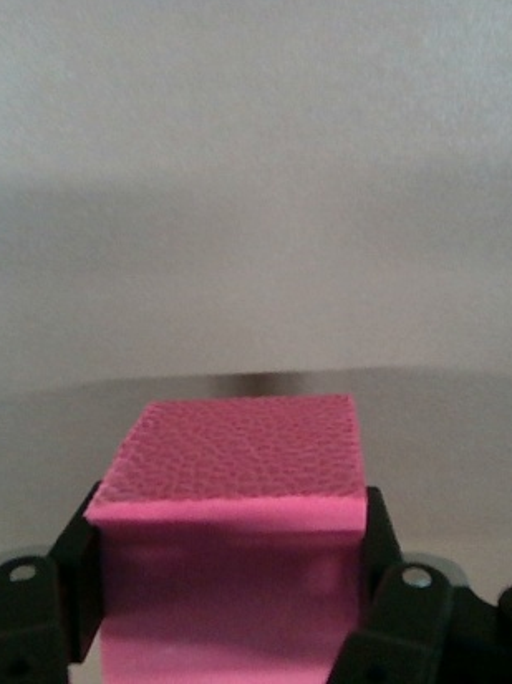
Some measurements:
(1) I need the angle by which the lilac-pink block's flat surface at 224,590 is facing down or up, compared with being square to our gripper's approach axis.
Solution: down by 8 degrees
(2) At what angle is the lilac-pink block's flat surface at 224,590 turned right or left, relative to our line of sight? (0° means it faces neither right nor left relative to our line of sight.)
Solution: left by 6 degrees
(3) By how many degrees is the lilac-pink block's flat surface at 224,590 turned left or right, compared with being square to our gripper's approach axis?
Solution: left by 1 degree
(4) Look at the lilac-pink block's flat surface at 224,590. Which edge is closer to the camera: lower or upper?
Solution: upper
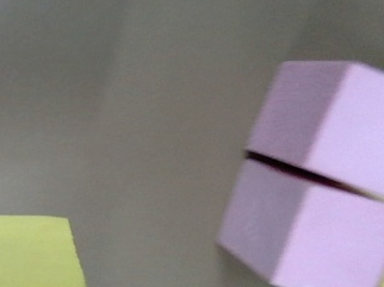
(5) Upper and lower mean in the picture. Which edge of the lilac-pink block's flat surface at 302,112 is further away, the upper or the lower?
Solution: upper
